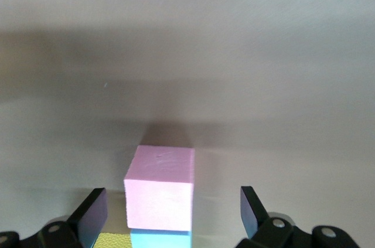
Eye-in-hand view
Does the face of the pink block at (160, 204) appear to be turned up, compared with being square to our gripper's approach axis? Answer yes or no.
No.

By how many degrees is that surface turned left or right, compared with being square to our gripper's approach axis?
Left by 3°.

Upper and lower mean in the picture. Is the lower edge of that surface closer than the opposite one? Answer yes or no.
No.

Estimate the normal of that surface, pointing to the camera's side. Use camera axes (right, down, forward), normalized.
[-0.04, 0.45, -0.89]

